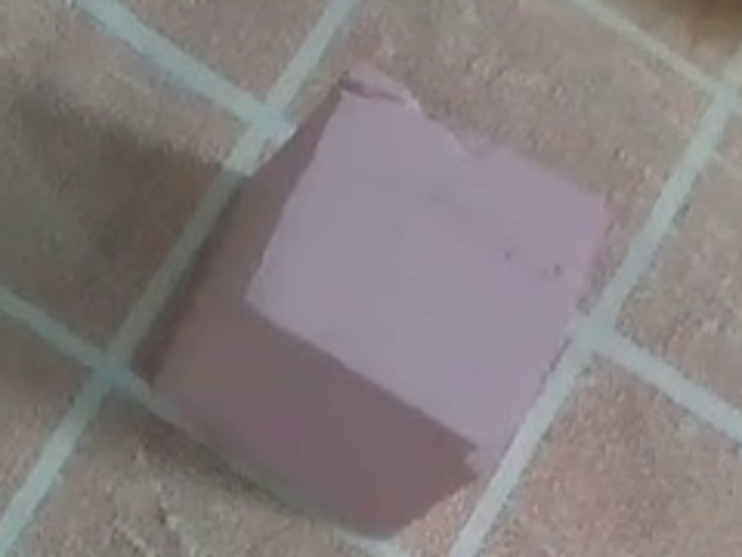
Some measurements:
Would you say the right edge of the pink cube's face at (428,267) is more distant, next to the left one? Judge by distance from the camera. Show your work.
Normal (right, down, forward): (0.38, -0.36, -0.85)
Result: yes
